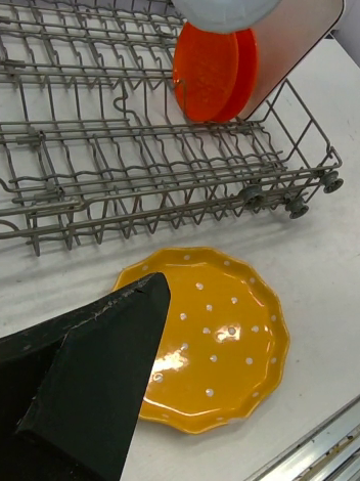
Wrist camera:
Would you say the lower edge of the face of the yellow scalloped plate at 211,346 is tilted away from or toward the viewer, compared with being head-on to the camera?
toward

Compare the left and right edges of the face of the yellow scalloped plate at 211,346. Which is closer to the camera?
left

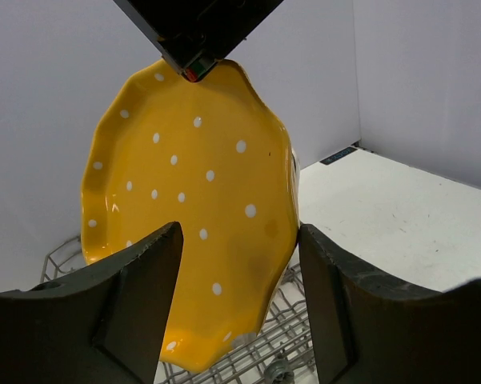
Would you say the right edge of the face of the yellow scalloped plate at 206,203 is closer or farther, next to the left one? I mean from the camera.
closer

